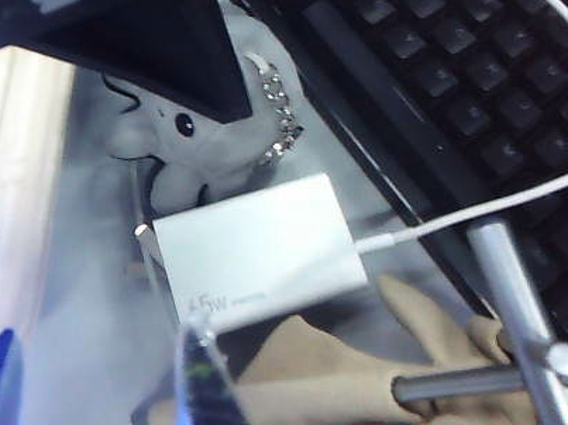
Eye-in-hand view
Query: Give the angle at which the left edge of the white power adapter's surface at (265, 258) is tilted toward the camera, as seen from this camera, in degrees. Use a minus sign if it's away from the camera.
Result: 7
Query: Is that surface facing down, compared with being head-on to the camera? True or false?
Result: false
